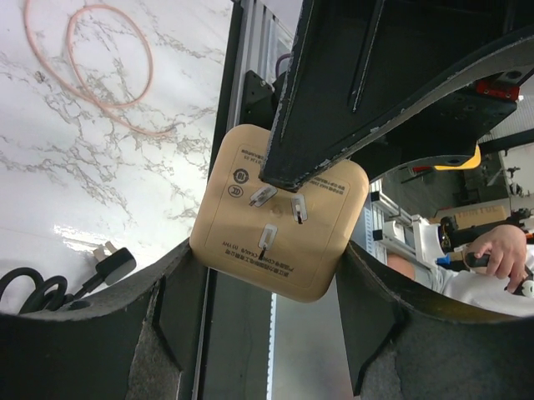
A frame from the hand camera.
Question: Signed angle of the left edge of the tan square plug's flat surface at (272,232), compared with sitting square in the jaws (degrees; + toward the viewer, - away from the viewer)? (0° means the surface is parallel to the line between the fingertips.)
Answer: -3

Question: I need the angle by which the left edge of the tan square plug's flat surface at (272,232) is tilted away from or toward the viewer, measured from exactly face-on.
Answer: Away from the viewer by 4 degrees

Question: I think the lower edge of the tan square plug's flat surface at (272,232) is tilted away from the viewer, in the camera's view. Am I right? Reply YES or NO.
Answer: YES

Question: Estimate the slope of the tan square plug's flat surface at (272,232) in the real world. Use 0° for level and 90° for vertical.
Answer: 56 degrees

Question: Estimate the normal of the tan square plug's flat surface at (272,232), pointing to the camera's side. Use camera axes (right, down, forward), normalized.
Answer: (-0.08, 0.07, -0.99)

